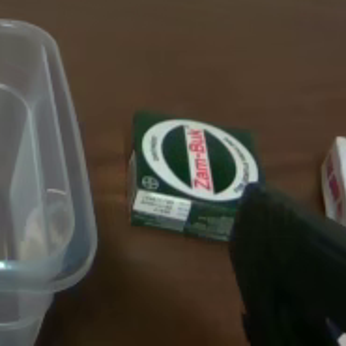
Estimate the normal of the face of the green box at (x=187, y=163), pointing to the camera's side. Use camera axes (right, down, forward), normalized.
(0.25, -0.66, -0.71)
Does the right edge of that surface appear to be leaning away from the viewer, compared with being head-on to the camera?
Yes.
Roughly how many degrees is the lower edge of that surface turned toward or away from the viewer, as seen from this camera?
44 degrees toward.
